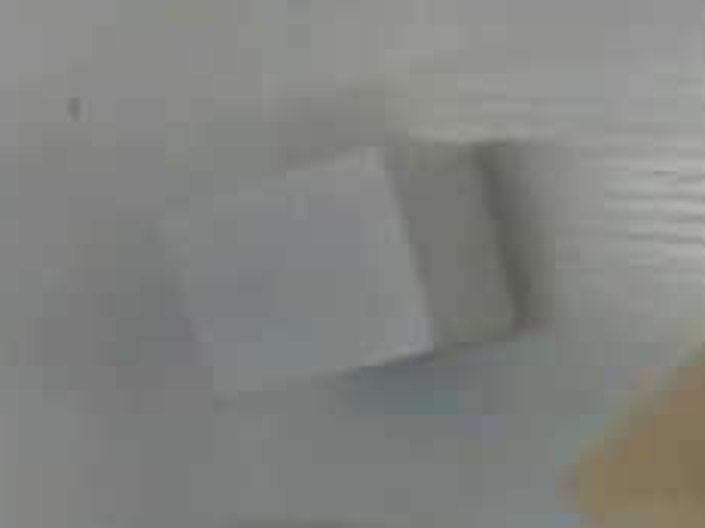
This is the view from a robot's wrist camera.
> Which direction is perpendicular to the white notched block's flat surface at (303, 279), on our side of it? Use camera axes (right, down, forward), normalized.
(-0.57, 0.09, -0.82)
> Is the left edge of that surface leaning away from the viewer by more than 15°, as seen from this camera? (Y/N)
Y
